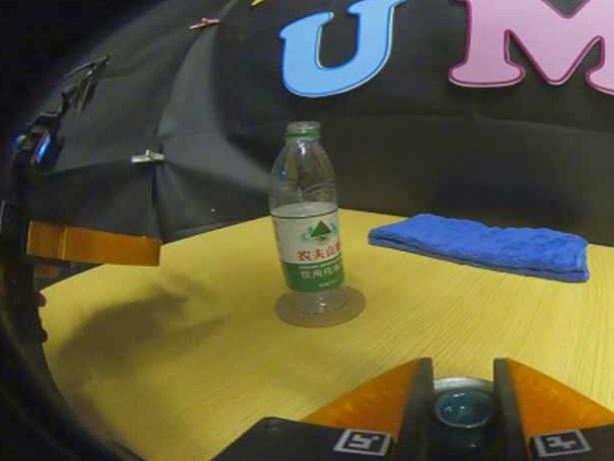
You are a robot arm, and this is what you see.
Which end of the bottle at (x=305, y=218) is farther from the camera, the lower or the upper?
Lower
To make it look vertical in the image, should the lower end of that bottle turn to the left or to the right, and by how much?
Turn it left by 6°
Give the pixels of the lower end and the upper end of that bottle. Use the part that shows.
(x=321, y=313) and (x=301, y=122)
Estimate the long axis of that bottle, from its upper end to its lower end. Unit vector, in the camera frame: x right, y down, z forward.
(0.12, 0.97, 0.22)
